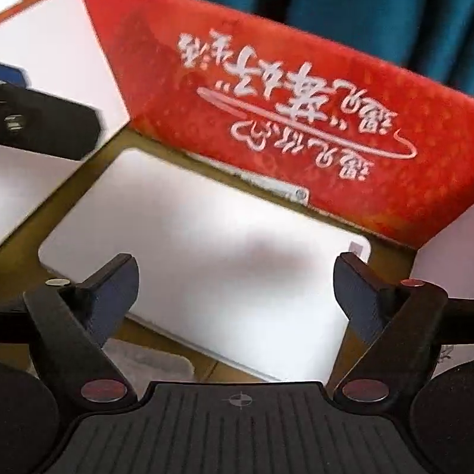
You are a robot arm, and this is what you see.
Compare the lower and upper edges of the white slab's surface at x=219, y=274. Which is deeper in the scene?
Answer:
the upper edge
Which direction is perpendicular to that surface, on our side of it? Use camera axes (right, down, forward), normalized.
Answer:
[0.06, -0.52, -0.85]
